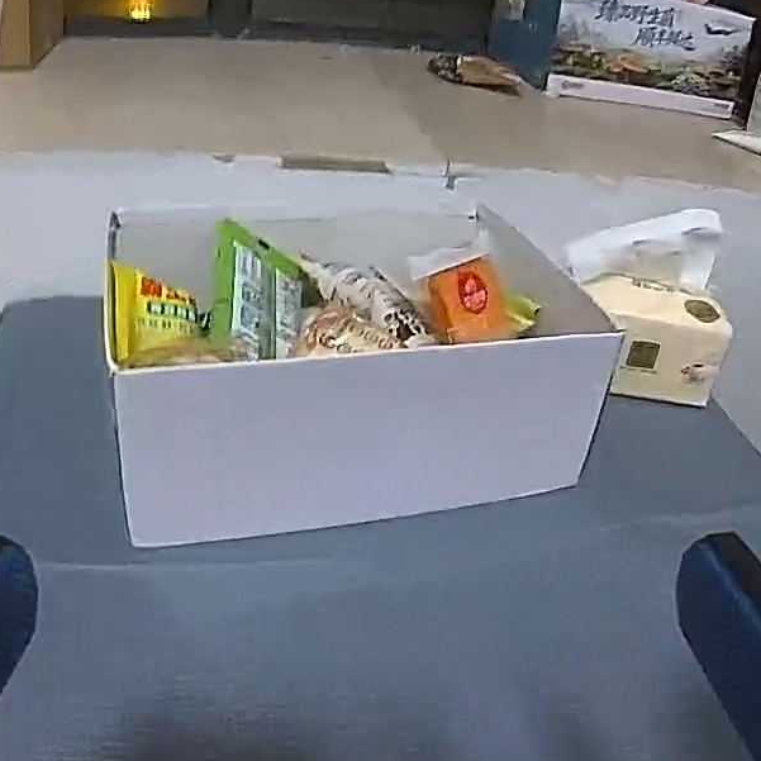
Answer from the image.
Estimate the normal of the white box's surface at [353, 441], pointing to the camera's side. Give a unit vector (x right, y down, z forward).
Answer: x=0.31, y=0.57, z=-0.76
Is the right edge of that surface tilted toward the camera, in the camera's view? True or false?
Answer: false
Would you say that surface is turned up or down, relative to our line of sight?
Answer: down
